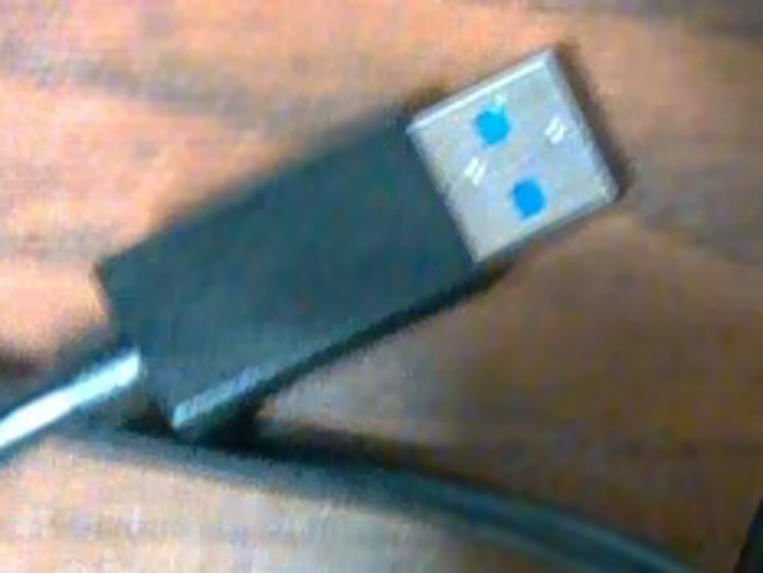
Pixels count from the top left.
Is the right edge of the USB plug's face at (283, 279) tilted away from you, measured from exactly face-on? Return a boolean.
false

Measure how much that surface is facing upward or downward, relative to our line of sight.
7 deg up

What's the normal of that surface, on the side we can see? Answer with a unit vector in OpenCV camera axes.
(-0.27, -0.11, -0.96)

